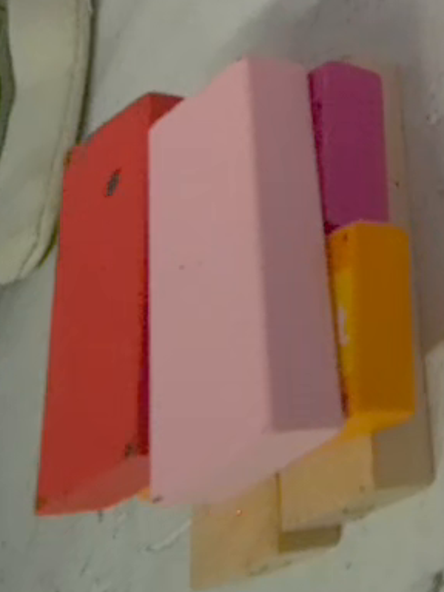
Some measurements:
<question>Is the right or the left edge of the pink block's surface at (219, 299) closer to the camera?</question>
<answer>right</answer>
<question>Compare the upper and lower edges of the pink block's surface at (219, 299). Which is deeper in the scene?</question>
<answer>upper</answer>
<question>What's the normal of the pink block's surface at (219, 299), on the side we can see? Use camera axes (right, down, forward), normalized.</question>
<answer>[-0.77, -0.11, -0.63]</answer>
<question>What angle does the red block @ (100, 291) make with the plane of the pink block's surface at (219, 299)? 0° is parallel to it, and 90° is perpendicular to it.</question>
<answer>1 deg</answer>
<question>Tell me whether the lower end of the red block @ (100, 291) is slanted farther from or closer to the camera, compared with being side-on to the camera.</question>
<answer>closer</answer>
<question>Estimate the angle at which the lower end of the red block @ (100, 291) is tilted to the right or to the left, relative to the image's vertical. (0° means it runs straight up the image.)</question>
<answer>4 deg left</answer>
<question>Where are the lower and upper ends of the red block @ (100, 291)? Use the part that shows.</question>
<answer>(84, 512) and (114, 97)</answer>
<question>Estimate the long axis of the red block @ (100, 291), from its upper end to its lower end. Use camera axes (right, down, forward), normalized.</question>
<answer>[0.07, 0.96, -0.27]</answer>
